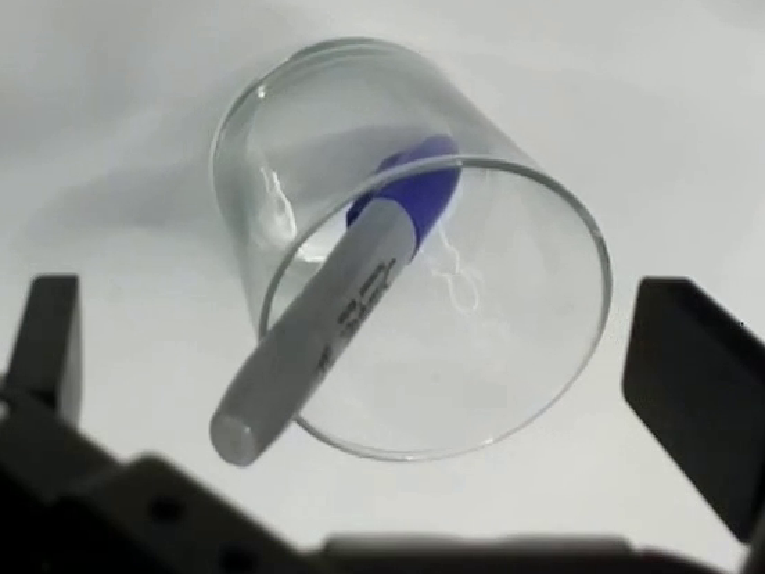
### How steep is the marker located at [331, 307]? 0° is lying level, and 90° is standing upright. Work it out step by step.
Ends: upper [442, 156]; lower [221, 457]
Axis, lower to upper (right, down, forward): x=0.42, y=-0.61, z=0.67
Up: x=0.29, y=0.55, z=-0.78
Result: 48°

